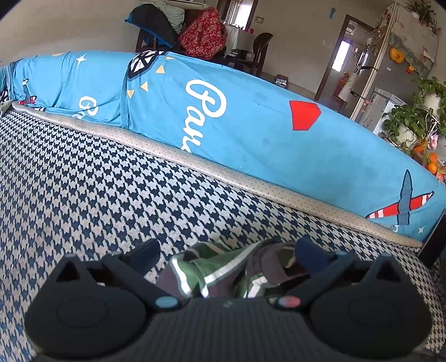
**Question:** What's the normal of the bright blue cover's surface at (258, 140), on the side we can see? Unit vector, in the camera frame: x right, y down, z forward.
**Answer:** x=-0.18, y=0.31, z=-0.93

